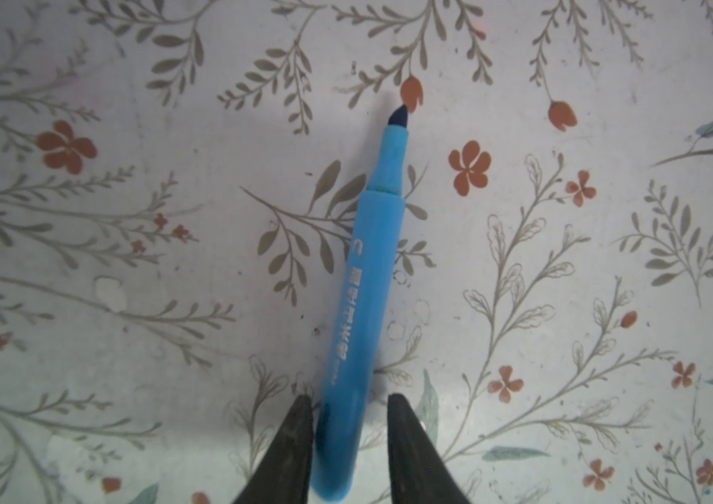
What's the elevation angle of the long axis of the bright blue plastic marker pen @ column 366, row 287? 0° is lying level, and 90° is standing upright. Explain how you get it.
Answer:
Ends: upper column 400, row 104; lower column 324, row 499
Axis, lower to upper (right, down, forward): [0.20, -0.98, 0.02]
Up: [0.13, 0.12, -0.98]
Result: 6 degrees
